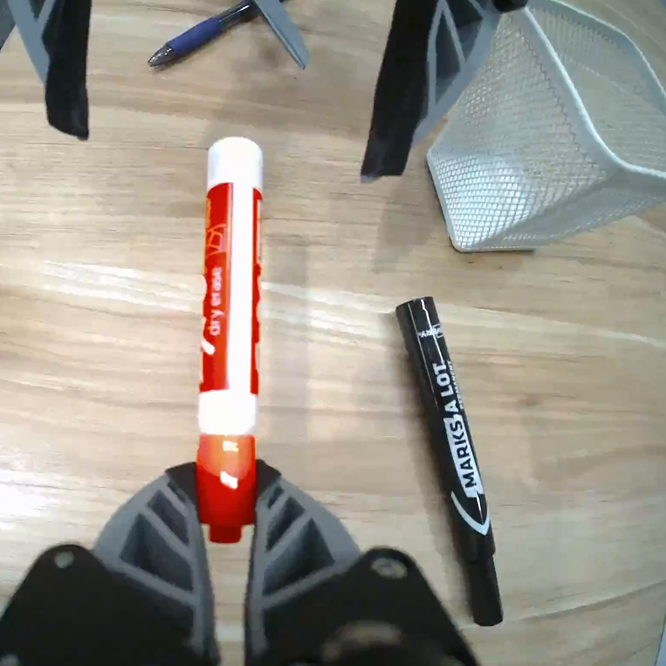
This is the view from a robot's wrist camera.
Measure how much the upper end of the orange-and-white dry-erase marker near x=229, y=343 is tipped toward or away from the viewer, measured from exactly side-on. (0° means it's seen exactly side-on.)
18 degrees away.
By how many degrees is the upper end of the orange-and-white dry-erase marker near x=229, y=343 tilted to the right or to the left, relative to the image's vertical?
2 degrees right.
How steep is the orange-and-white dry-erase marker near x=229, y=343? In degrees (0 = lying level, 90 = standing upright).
0 degrees.
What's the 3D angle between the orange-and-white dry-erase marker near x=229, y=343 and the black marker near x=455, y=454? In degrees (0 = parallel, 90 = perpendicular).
15 degrees.
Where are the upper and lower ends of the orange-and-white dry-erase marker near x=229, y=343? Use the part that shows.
x=235, y=137 and x=222, y=542
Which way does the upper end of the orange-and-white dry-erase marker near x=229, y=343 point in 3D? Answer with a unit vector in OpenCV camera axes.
x=-0.03, y=-0.96, z=0.27
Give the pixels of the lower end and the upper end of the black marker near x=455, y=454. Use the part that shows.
x=491, y=625 and x=411, y=300
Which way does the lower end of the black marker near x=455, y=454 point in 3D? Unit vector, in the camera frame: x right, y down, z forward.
x=0.26, y=0.95, z=-0.15
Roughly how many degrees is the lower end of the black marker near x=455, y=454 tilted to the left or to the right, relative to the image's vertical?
14 degrees right.
